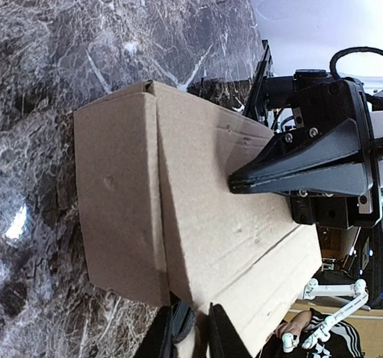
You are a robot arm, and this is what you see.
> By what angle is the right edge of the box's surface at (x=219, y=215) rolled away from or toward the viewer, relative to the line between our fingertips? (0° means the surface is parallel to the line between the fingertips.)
away by 47 degrees
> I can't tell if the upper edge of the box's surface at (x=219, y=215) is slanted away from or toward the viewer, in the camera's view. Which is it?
away
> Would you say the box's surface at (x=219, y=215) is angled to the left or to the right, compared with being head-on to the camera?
right
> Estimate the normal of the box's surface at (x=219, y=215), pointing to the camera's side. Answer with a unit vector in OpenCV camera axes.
x=0.74, y=-0.18, z=-0.65
